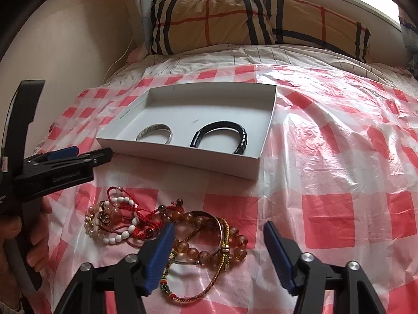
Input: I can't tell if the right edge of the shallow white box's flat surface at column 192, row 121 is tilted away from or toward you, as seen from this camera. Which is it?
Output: toward
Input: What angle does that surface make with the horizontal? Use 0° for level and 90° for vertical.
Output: 4°
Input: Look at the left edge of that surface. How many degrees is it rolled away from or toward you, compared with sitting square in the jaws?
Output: away by 9°
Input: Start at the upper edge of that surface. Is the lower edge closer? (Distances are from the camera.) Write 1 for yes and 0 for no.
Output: 1
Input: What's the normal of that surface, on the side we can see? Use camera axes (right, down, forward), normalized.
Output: [-0.21, -0.65, -0.73]
